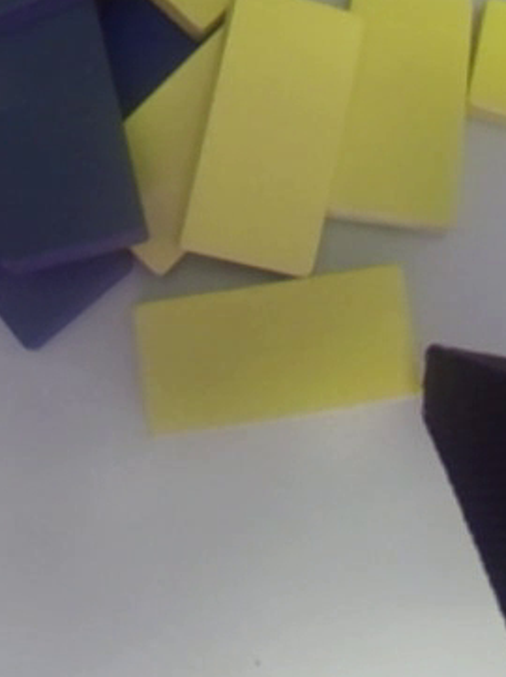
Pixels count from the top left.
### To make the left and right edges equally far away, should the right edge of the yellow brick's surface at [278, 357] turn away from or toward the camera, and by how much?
turn it toward the camera by 1 degree

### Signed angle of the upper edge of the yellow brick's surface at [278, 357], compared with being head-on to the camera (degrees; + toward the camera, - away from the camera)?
-2

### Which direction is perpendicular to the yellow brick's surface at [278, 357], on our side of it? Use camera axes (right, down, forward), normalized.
(-0.01, -0.06, -1.00)

